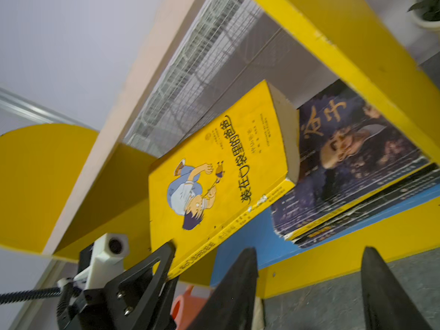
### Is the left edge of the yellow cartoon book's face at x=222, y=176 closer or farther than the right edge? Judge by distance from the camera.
farther

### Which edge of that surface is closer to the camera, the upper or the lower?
the lower edge

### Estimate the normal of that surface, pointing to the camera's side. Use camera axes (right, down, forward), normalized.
[-0.74, -0.28, -0.60]

